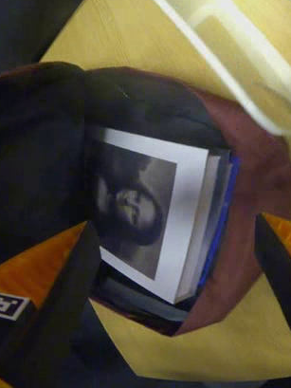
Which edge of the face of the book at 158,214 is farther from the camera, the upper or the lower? Lower
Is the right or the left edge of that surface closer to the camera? Right
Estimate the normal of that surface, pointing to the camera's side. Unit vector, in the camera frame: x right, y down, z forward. (-0.72, 0.11, -0.68)
